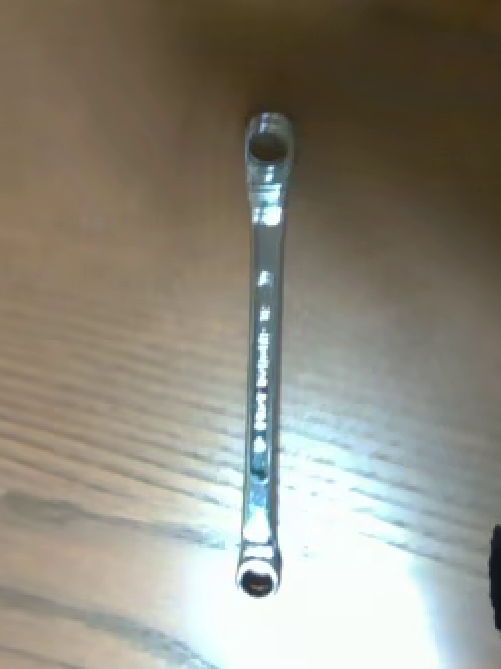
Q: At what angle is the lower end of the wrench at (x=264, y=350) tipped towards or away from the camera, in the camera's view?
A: away from the camera by 9°
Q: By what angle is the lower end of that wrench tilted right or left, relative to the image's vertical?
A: left by 2°
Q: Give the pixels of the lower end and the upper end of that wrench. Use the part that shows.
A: (x=256, y=596) and (x=271, y=112)
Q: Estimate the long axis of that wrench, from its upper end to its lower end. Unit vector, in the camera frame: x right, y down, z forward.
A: (-0.03, 0.99, 0.12)
